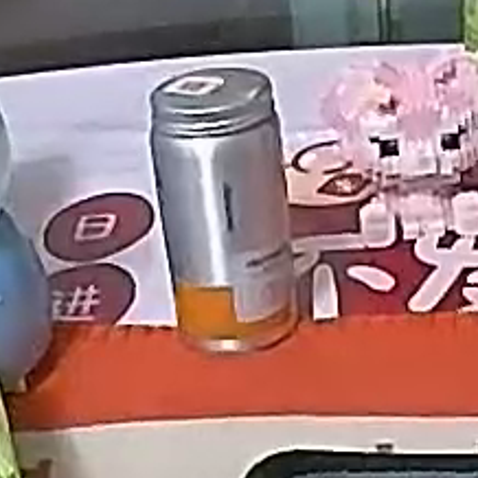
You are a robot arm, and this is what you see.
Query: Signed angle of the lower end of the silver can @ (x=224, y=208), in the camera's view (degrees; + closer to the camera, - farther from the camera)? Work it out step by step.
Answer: Ends: lower (x=249, y=349); upper (x=200, y=67)
Axis, upper to lower (right, down, forward): [0.16, 0.90, 0.40]
Result: -23
